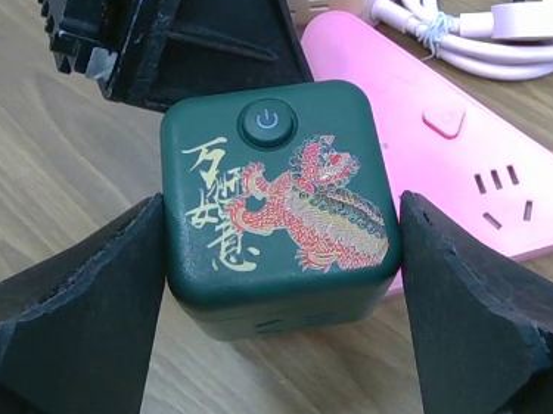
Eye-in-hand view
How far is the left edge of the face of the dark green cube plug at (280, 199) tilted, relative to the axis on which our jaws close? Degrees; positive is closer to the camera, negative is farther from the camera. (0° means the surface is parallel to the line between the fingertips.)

2

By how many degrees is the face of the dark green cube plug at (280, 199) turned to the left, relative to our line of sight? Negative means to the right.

1

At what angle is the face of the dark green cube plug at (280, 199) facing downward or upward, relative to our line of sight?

upward by 20 deg

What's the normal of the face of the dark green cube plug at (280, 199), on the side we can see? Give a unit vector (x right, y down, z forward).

x=-0.02, y=-0.34, z=-0.94

